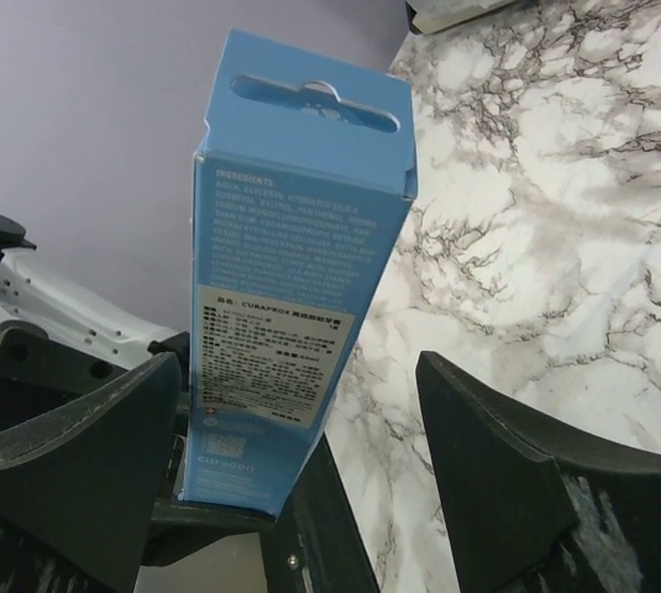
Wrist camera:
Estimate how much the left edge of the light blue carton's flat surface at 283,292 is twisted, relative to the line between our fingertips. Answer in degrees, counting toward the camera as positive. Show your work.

Normal (right, down, forward): x=-0.08, y=0.73, z=-0.68
Line between the fingertips: x=1.00, y=-0.01, z=0.03
Result: -6

